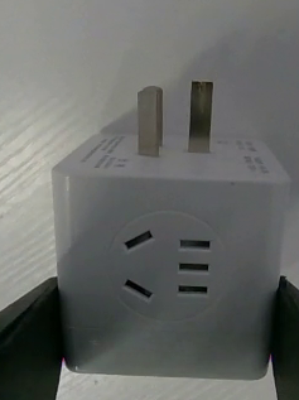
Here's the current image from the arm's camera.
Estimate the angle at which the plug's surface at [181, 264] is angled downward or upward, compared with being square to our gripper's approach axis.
up by 33 degrees

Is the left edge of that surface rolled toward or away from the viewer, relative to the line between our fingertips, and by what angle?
toward by 1 degree

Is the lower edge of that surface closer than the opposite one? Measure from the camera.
no

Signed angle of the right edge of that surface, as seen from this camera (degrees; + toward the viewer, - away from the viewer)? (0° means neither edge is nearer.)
1

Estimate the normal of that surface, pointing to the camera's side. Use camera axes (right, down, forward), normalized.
x=-0.07, y=0.25, z=-0.97

